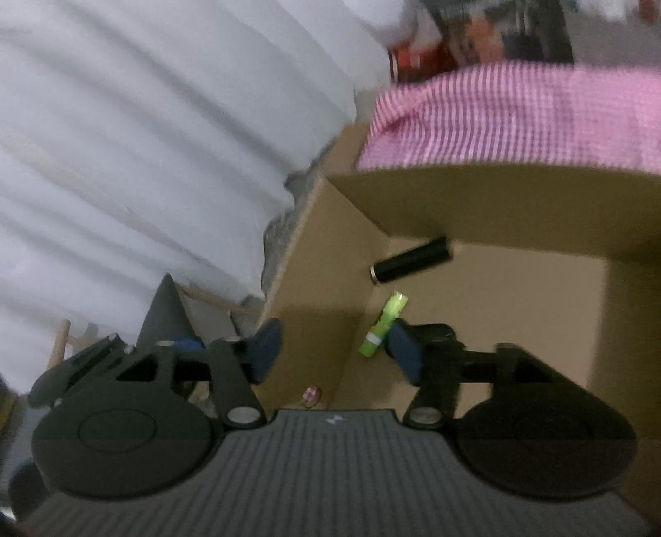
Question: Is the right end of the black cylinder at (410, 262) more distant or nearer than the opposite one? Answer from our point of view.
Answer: nearer

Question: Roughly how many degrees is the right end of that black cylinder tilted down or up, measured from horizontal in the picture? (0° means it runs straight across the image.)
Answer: 21° up

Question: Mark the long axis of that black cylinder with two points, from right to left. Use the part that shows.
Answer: (449, 247) and (371, 276)

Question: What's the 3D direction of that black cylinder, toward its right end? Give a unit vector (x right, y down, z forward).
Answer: x=0.85, y=-0.33, z=-0.41

